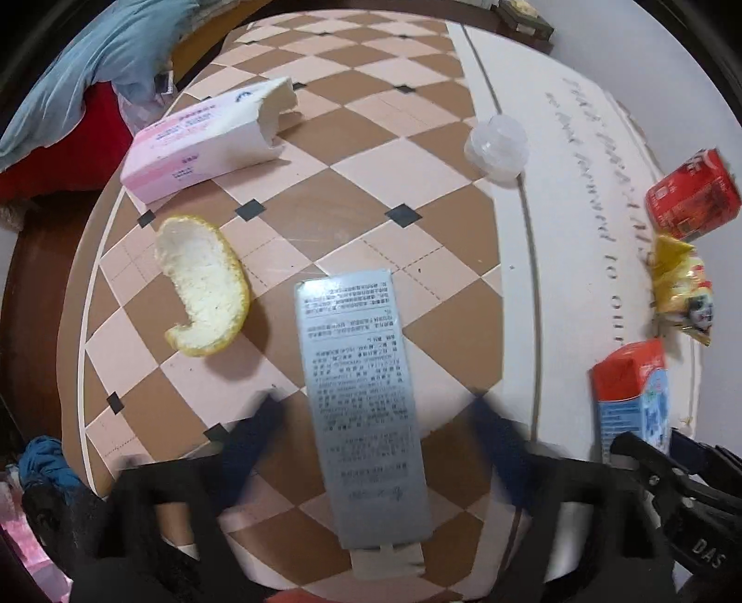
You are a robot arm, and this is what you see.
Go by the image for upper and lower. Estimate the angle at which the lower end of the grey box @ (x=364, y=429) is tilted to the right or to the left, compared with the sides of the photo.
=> Right by 9 deg
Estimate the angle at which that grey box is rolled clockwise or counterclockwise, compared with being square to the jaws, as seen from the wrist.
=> CCW by 10 deg
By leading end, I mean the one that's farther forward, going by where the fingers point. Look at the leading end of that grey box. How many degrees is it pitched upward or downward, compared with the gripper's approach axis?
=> Up by 64 deg
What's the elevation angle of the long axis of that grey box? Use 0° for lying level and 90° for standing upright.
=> 0 deg
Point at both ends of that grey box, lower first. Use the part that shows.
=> (x=392, y=581) and (x=341, y=272)
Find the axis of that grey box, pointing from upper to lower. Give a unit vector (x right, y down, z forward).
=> [0.15, 0.96, -0.22]
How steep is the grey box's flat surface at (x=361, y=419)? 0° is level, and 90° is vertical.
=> 1 deg
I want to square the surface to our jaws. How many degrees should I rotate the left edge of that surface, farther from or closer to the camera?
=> Turn it farther from the camera by 1 deg
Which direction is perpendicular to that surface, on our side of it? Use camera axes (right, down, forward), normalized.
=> [0.03, -0.23, -0.97]
